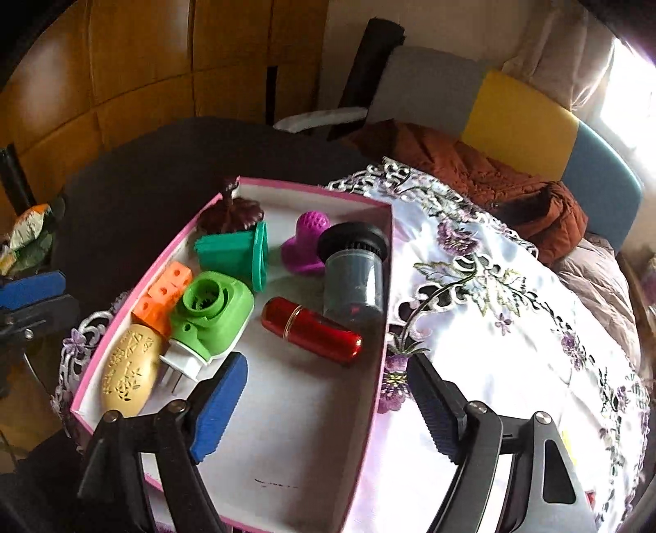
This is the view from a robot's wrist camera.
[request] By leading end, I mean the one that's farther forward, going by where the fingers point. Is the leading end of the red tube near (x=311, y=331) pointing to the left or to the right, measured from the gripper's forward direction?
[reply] left
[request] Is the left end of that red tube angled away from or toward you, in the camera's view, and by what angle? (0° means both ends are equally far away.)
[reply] away by 7 degrees
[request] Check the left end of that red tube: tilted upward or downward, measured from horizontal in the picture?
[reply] up
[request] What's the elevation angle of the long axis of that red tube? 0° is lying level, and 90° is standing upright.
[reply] 4 degrees
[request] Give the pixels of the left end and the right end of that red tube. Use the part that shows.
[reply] (x=264, y=306) and (x=358, y=356)
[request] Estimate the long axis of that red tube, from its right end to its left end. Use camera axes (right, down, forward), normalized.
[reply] x=-0.88, y=-0.43, z=0.18
